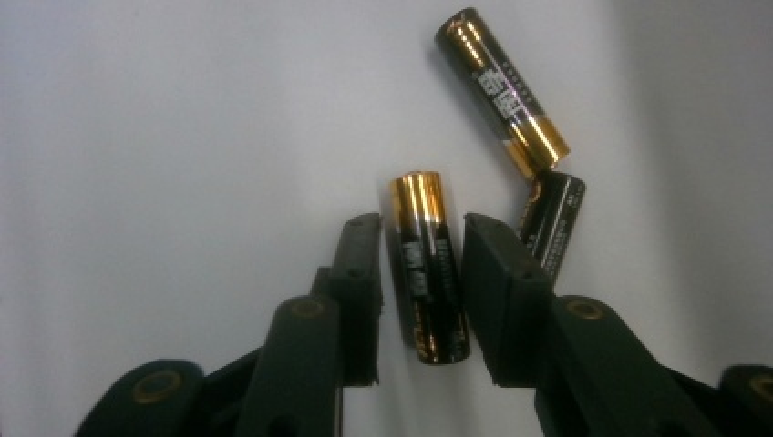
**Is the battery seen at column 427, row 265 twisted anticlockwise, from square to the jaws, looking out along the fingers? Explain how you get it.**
Ends: upper column 411, row 172; lower column 445, row 364
Axis, lower to upper (right, down, forward): [-0.17, -0.98, 0.02]
Fingers: [-0.01, -0.29, 0.96]
Result: Yes.

